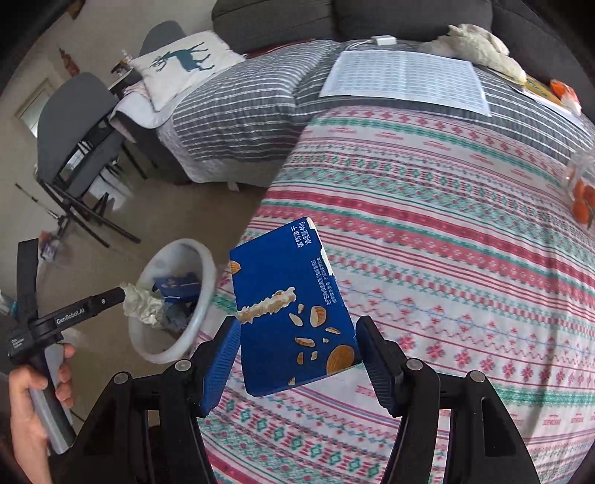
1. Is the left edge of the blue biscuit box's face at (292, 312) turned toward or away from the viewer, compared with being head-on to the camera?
Away.
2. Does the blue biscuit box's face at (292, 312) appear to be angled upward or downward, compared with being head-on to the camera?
Up.
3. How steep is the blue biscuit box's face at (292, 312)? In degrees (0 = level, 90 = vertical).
3 deg.
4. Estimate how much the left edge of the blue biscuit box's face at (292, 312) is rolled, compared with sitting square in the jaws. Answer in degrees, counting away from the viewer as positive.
13
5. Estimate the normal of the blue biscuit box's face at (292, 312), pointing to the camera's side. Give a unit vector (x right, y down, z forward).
x=-0.22, y=-0.53, z=-0.82
